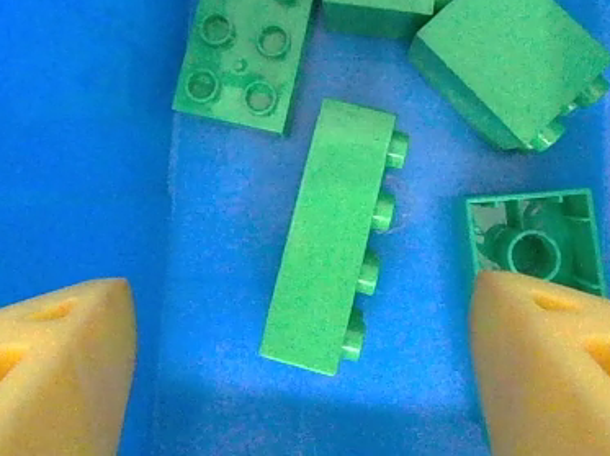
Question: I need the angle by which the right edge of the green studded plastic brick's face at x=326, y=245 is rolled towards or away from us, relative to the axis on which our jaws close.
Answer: 3 deg towards us

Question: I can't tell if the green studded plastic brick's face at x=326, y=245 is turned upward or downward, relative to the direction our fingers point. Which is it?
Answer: upward

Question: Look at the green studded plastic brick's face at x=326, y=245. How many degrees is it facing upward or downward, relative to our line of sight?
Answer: 6 deg downward

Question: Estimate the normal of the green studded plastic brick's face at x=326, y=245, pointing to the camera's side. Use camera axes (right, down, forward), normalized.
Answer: (-0.04, 0.08, -1.00)

